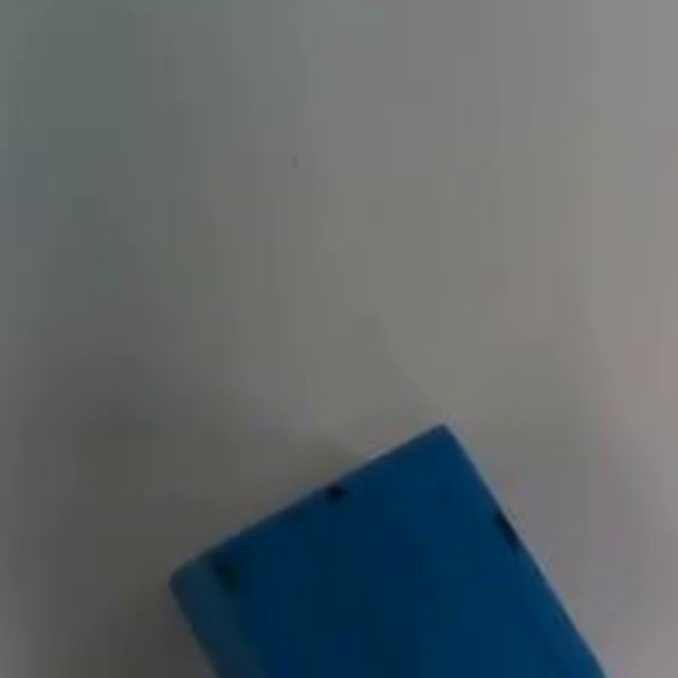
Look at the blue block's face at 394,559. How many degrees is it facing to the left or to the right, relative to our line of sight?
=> to the right by 14 degrees
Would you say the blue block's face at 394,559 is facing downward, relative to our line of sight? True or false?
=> false
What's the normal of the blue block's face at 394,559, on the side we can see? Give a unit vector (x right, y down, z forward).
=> (0.22, -0.28, -0.93)
